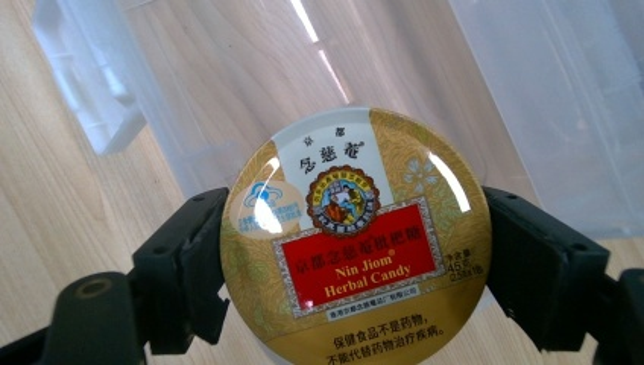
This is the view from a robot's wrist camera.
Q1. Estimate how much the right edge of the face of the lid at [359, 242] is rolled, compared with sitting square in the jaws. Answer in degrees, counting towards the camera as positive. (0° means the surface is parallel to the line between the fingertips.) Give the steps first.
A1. Normal (right, down, forward): x=0.02, y=0.04, z=-1.00
Line between the fingertips: x=1.00, y=0.01, z=0.01
Result: -1

